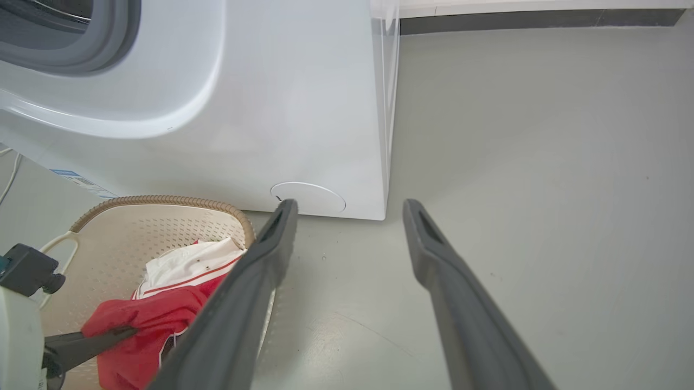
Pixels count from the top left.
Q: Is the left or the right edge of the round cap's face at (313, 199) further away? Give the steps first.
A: Normal (right, down, forward): (-0.13, 0.87, -0.47)
Result: the left edge
